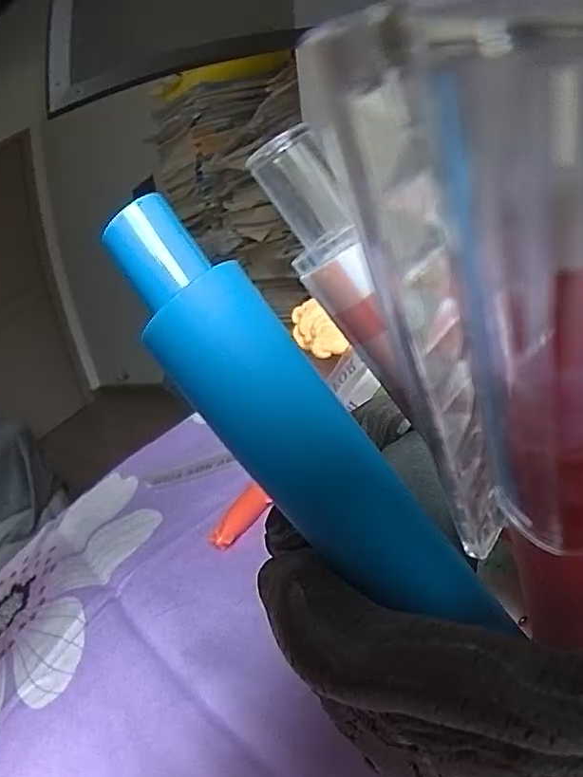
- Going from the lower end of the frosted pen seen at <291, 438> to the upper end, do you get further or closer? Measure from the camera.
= closer
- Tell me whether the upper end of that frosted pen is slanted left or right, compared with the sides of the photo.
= left
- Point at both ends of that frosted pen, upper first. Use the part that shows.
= <125, 207> and <482, 665>
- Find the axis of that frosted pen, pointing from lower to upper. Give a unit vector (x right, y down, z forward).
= [-0.61, -0.79, -0.09]
